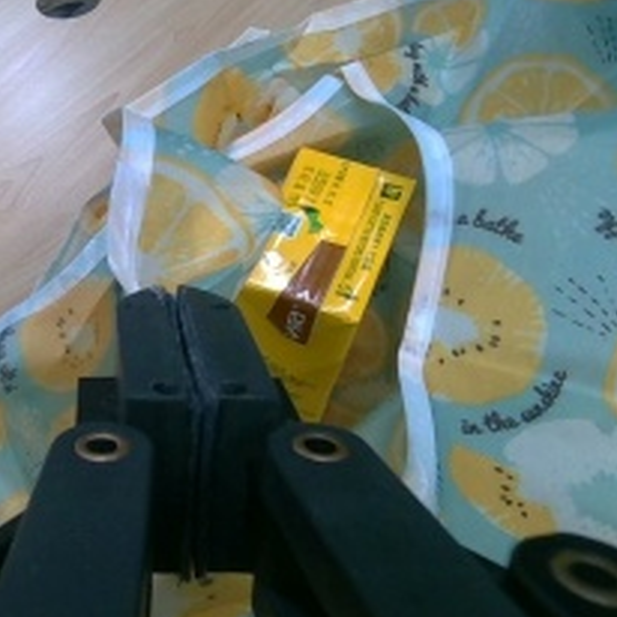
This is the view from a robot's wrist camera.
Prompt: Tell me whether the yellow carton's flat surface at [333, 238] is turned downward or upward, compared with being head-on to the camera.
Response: Up.

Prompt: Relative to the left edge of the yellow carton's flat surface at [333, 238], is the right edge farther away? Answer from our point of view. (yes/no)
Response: Yes.

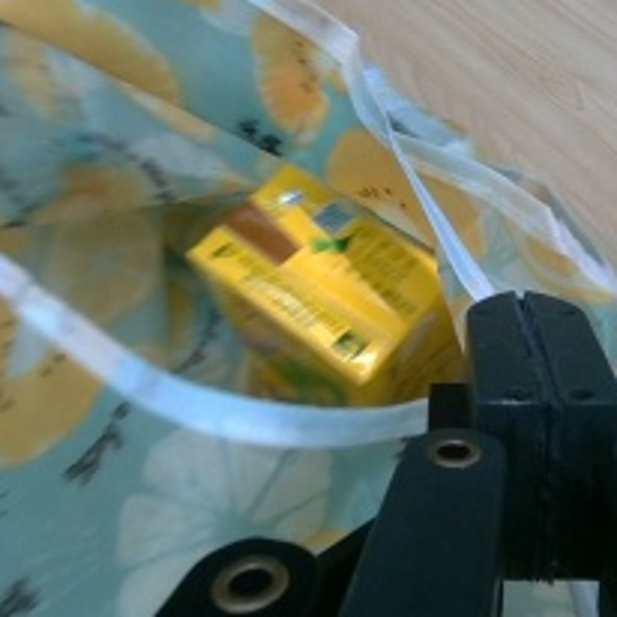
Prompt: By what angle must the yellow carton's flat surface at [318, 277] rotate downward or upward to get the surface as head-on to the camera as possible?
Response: Turn it 30° down.

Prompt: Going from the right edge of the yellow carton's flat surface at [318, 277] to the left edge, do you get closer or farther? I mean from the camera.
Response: Farther.

